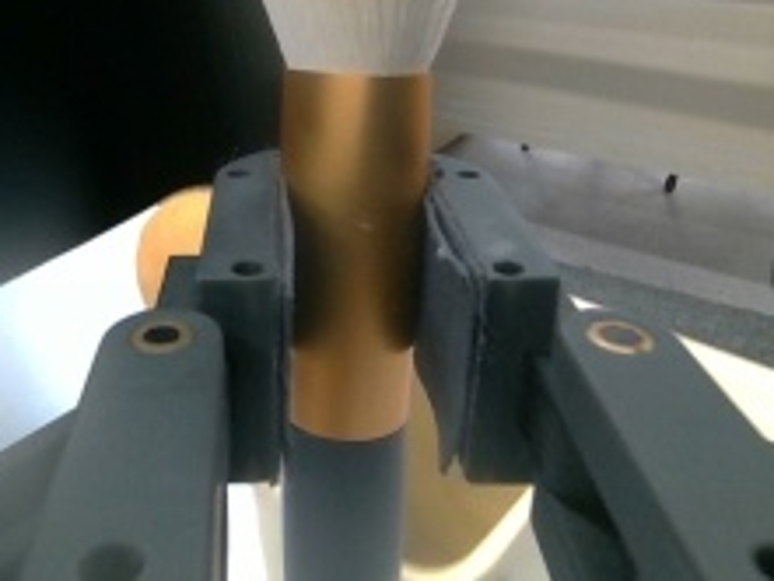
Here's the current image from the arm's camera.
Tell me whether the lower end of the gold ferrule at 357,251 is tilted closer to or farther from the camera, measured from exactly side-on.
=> Farther.
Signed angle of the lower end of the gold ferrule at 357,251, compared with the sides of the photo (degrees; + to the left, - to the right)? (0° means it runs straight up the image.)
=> 2
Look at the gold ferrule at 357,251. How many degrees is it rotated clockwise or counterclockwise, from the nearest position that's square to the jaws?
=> 0°.
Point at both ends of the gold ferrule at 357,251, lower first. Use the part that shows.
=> 350,438 and 364,72
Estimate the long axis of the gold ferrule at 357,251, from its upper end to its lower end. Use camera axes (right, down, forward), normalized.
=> [-0.05, 0.90, 0.44]
